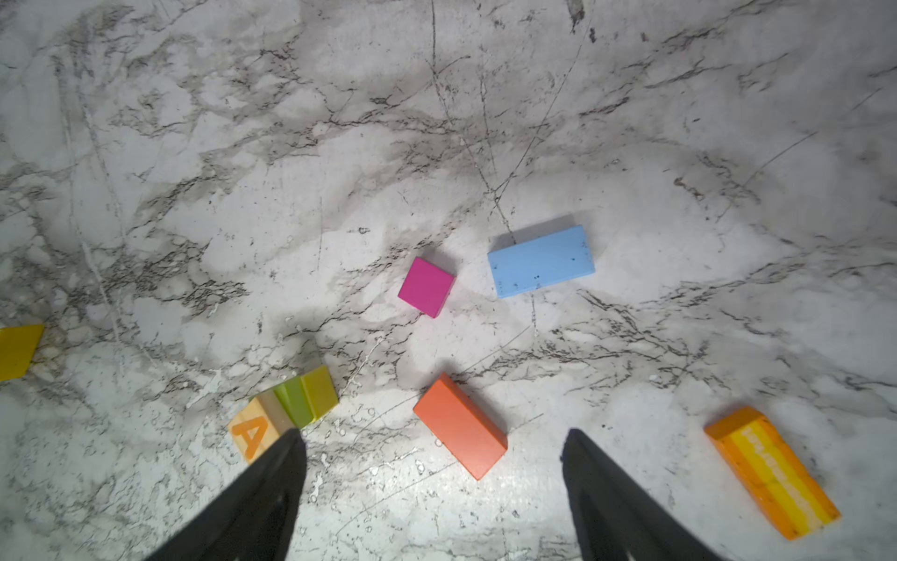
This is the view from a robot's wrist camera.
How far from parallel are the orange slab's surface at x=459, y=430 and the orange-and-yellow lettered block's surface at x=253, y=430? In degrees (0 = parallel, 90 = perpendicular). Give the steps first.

Normal (right, down, forward): [-0.19, 0.02, -0.98]
Other normal: [-0.18, 0.02, -0.98]
Result: 0 deg

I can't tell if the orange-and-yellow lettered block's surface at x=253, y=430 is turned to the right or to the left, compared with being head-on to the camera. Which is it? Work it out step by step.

Normal (right, down, forward): [-0.18, 0.02, -0.98]
Result: to the left

